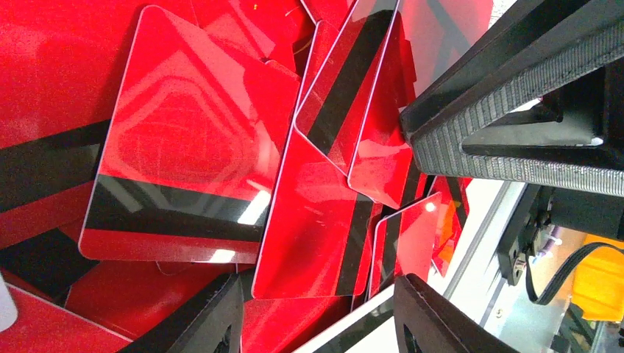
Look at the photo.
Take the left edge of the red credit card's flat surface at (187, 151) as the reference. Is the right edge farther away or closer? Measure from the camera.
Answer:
farther away
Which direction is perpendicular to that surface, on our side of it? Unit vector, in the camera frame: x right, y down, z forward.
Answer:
[0.64, 0.13, -0.75]
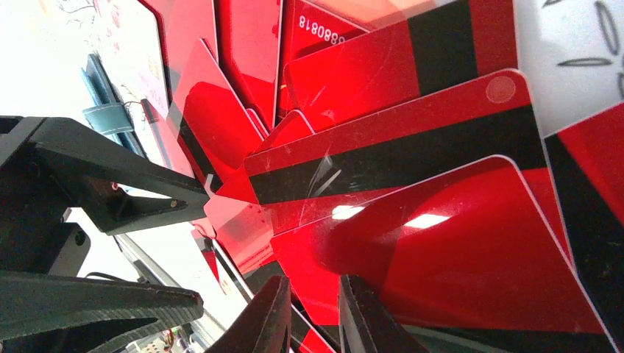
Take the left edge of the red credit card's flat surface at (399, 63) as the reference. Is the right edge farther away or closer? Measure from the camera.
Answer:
closer
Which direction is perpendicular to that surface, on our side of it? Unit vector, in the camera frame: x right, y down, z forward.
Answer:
[-0.66, 0.33, -0.67]
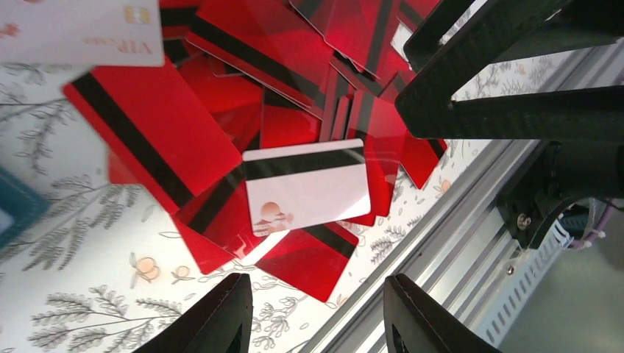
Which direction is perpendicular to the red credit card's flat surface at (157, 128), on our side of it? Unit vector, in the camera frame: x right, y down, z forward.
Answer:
[0.38, 0.02, -0.92]
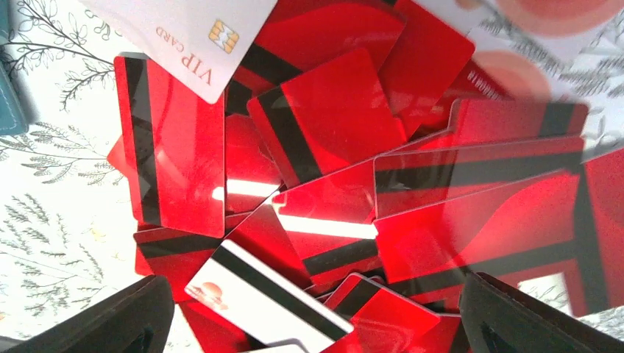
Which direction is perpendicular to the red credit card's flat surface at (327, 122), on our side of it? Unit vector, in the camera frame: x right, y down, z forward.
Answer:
[-0.09, 0.31, -0.95]
